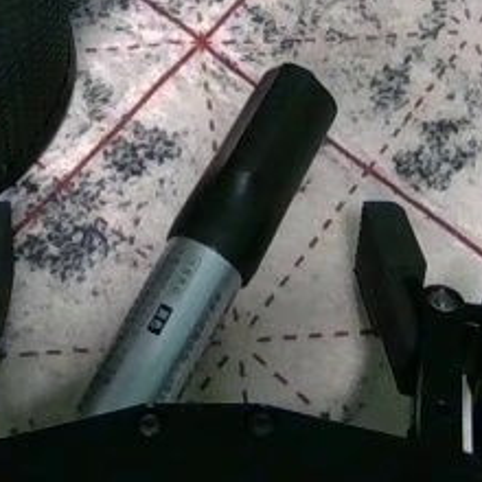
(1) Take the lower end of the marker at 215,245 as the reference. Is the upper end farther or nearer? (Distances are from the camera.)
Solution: Farther
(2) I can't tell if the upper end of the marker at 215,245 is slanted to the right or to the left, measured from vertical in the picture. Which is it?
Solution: To the right
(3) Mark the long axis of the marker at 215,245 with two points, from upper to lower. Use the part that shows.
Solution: 310,72 and 110,435
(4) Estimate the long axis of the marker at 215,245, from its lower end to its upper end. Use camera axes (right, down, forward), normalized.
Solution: (0.47, -0.83, 0.29)
